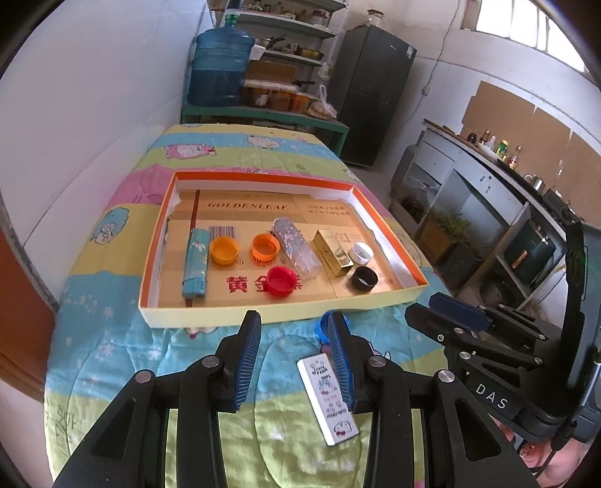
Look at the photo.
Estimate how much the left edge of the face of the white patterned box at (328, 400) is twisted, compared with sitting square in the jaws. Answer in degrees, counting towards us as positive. 13
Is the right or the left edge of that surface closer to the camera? The left edge.
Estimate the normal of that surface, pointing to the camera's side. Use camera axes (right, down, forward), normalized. x=0.25, y=-0.73, z=-0.63
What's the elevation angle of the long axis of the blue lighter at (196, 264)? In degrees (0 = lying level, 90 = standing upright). 5°.
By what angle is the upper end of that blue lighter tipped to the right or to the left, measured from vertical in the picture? To the right by 5°.
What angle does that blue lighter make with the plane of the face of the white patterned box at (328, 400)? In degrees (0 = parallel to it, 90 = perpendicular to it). 4°.
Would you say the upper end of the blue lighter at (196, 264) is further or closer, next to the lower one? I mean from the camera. Further.
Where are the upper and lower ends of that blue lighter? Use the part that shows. (199, 228) and (193, 299)
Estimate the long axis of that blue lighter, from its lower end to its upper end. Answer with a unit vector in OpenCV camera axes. x=-0.21, y=-0.73, z=0.65
